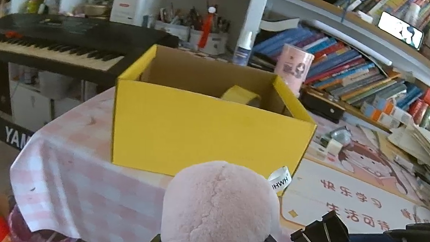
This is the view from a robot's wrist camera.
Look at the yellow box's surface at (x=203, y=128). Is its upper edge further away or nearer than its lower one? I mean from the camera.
Nearer
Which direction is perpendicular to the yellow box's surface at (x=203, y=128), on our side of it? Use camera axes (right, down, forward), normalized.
(0.01, 0.45, -0.89)
